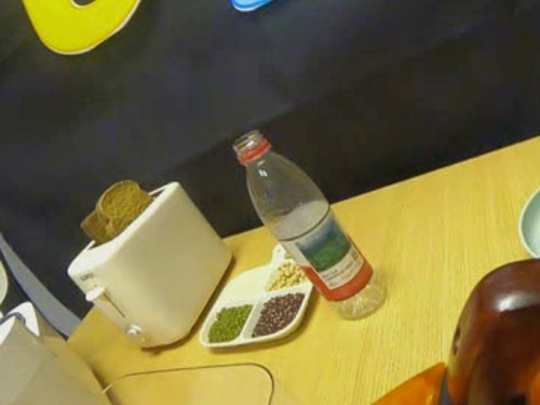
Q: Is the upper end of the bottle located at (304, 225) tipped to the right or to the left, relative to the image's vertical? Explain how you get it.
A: Ends: upper (246, 133); lower (368, 314)
Result: Left.
